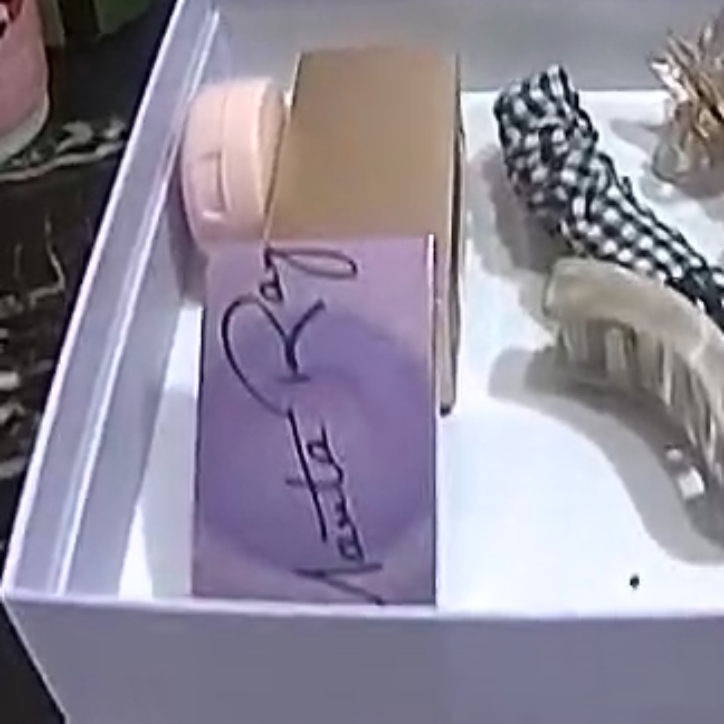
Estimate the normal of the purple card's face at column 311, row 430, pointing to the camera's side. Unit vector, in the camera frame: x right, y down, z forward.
x=-0.13, y=-0.23, z=-0.96

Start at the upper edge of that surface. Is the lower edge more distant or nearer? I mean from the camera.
Nearer

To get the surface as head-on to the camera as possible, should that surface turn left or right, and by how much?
Turn it 10° right

